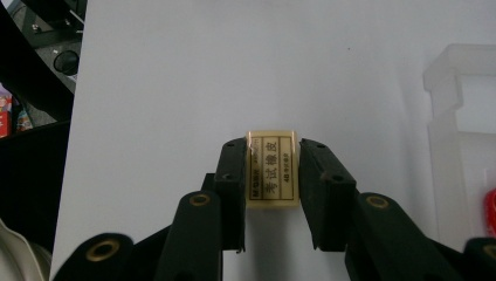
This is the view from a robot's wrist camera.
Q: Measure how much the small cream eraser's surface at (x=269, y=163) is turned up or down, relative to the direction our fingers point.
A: Up by 33°.
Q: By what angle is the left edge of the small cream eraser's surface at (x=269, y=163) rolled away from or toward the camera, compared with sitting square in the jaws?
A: Away by 7°.
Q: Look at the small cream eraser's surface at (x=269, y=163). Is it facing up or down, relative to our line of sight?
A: Up.
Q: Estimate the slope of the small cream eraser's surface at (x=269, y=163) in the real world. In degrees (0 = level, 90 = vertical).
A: 3°.
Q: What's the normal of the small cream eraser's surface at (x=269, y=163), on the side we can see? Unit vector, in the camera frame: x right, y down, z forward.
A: [-0.11, -0.26, -0.96]
